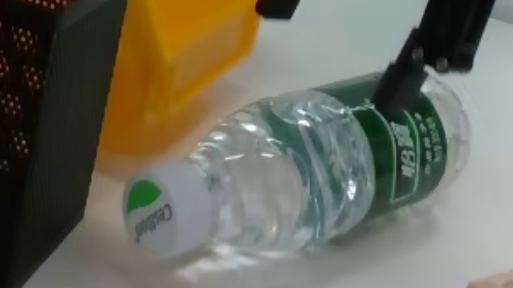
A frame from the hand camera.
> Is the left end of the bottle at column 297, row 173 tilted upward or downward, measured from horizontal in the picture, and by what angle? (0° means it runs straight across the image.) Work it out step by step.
Ends: left column 124, row 215; right column 471, row 132
Result: Down by 13 degrees
